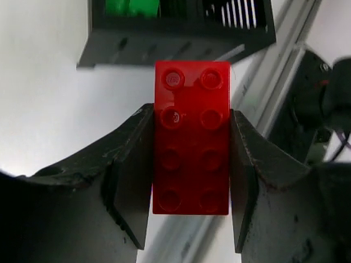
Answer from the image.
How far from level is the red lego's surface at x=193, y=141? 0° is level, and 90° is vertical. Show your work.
Normal (right, down, forward): (-0.08, 0.07, -0.99)
Up: (0.36, -0.07, -0.93)
Result: 27 deg.
